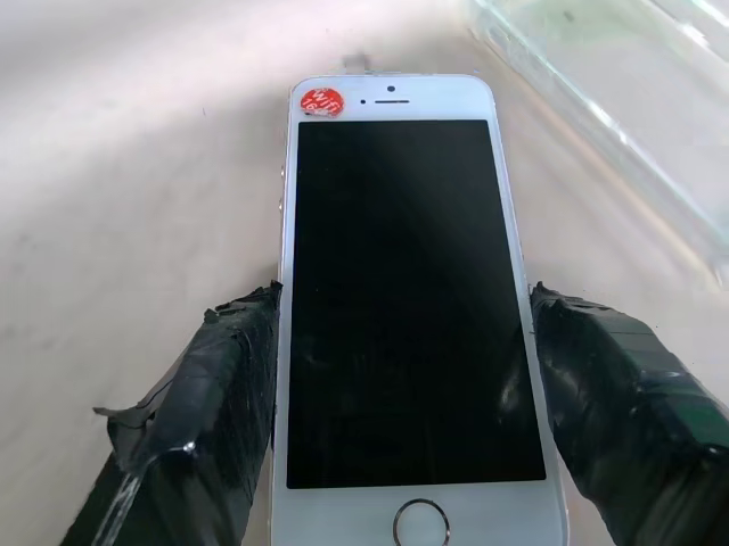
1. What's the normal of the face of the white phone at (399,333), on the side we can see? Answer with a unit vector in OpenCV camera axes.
(-0.01, -0.42, -0.91)
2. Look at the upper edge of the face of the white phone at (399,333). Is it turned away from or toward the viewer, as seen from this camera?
away from the viewer
